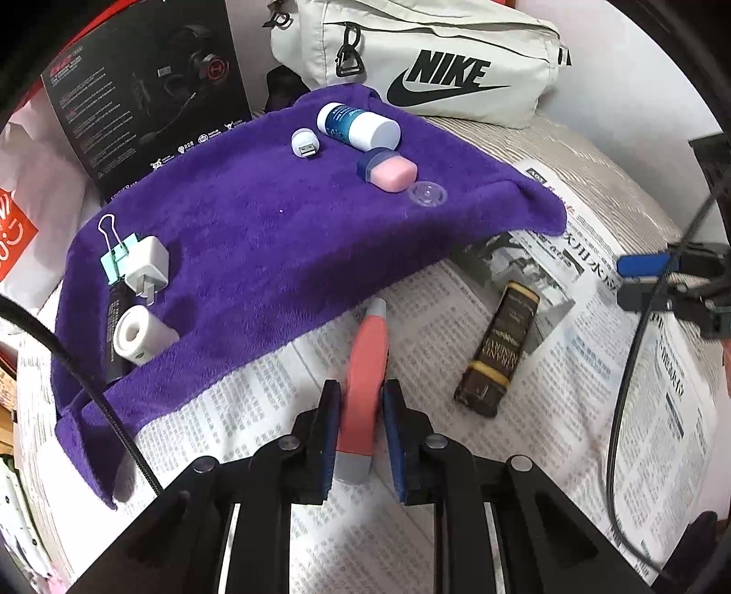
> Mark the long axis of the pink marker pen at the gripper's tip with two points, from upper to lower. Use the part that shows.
(377,297) and (348,484)
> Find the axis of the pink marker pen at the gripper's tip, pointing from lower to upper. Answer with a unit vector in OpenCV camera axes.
[0.14, -0.83, 0.55]
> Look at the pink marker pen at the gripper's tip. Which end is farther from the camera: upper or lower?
The upper end.
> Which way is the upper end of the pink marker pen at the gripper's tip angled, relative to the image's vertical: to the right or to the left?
To the right.
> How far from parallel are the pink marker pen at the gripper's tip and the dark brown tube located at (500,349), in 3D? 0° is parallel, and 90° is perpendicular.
27°.
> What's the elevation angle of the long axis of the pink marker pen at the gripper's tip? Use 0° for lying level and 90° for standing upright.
2°.
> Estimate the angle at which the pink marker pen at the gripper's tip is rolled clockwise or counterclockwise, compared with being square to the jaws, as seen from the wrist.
12° clockwise.
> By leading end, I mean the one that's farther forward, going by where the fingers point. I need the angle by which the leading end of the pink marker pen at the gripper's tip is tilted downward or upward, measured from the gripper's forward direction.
46° upward.
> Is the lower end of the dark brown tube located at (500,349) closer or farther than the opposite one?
Closer.
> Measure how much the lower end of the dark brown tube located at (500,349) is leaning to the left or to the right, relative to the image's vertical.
24° to the left.
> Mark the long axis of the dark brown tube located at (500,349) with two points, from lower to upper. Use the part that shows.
(469,410) and (526,285)
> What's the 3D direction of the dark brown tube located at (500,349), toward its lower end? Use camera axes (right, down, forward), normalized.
[-0.58, 0.70, -0.42]
